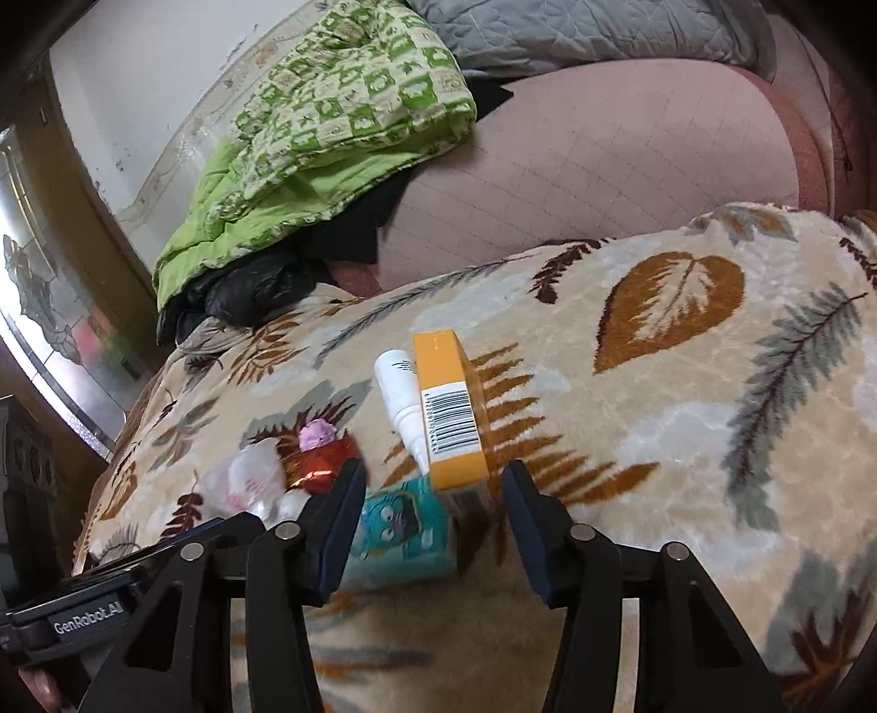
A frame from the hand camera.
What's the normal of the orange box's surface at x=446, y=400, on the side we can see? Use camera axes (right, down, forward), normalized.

(-0.22, -0.73, -0.65)

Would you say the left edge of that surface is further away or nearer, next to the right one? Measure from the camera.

Further away

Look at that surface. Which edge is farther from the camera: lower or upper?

Upper

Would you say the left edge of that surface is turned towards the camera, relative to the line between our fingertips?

No

